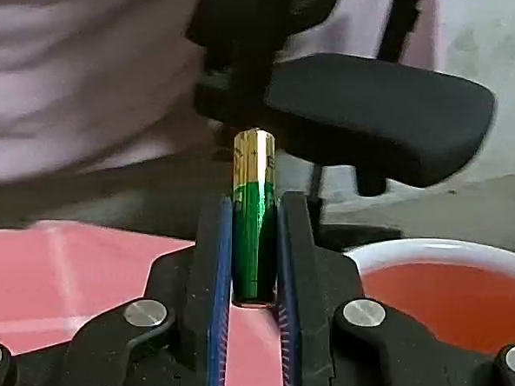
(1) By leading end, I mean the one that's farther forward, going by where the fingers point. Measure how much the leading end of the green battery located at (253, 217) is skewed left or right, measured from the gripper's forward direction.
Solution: Left by 1°
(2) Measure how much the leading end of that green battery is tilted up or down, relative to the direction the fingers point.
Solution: Up by 34°
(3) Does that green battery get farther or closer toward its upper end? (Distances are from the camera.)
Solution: Farther
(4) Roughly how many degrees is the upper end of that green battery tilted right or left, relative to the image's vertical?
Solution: Left by 1°
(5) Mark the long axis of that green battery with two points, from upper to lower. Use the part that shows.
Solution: (251, 129) and (255, 306)
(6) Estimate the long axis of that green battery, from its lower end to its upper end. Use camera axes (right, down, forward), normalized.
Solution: [-0.03, -0.88, 0.47]
